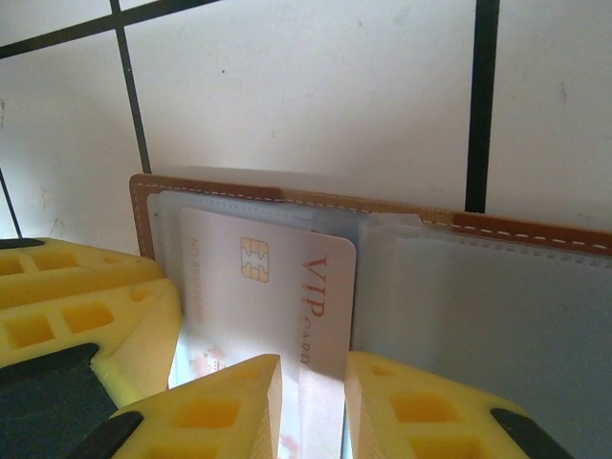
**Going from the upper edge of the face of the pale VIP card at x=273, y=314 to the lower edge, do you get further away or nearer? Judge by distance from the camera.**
Further away

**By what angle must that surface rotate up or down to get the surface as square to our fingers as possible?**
Turn it down by 10 degrees

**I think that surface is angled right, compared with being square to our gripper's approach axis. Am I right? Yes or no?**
No

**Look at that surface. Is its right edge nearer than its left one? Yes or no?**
Yes

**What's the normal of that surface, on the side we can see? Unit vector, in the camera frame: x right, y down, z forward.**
x=-0.48, y=0.24, z=-0.84

